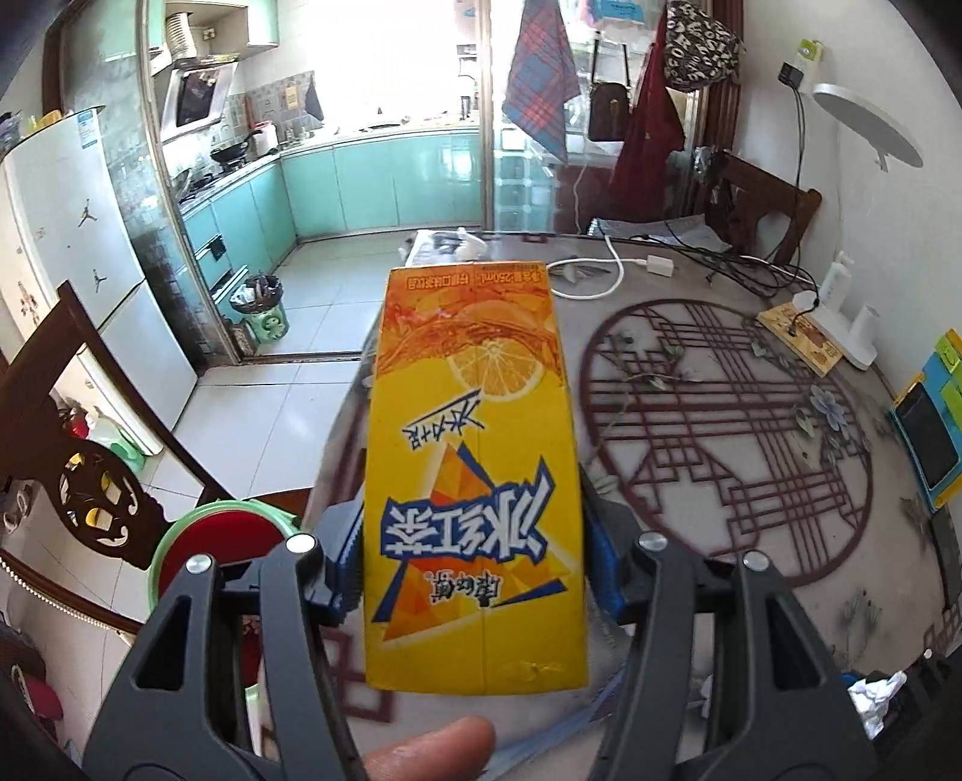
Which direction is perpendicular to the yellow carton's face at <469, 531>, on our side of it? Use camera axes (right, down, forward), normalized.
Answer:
[-0.03, -0.46, -0.89]
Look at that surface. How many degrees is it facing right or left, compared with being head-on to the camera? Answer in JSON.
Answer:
{"direction": "left", "degrees": 3}
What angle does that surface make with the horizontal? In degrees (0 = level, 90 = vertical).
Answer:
15°.
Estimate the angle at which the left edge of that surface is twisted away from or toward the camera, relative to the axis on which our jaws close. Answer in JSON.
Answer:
{"direction": "away", "degrees": 3}
